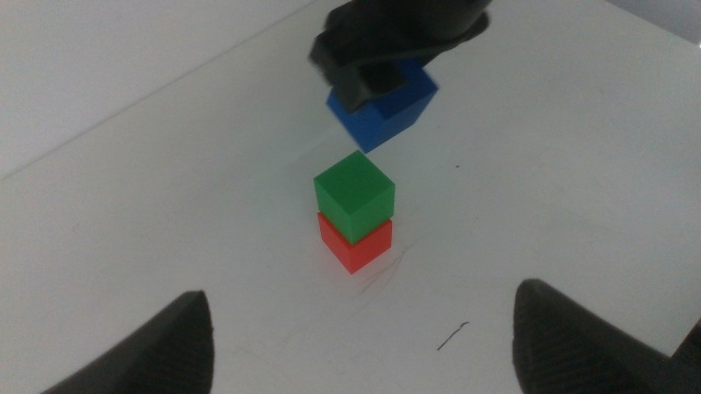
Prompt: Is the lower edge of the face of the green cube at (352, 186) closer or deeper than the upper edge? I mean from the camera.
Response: closer

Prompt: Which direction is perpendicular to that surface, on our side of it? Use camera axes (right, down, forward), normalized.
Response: x=-0.02, y=-0.48, z=-0.88

